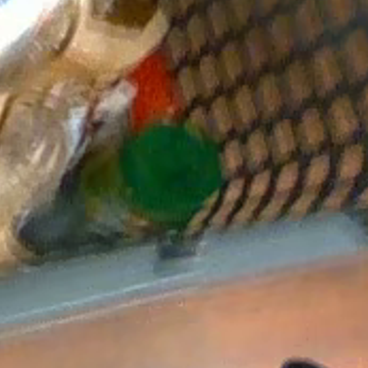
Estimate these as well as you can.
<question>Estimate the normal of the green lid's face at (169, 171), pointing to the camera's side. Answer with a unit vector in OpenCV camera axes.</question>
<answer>x=0.49, y=-0.32, z=-0.81</answer>
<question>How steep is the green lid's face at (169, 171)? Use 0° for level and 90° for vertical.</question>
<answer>8°</answer>
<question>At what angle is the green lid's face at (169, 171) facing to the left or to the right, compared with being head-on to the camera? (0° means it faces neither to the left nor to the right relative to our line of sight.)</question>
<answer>to the right by 30°</answer>
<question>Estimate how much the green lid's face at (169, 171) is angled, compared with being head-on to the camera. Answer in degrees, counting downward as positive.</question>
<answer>-22</answer>
